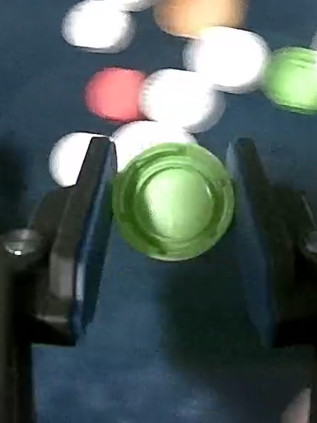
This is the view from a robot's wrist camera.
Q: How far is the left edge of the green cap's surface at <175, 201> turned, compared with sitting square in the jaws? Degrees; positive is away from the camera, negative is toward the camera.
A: 8
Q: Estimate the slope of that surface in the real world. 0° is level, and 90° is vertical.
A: 18 deg
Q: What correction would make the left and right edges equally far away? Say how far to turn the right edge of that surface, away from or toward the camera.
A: turn it away from the camera by 7 deg
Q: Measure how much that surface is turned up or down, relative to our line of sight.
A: down by 4 deg
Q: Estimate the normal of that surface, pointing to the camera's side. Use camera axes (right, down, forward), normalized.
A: [-0.15, 0.09, -0.99]
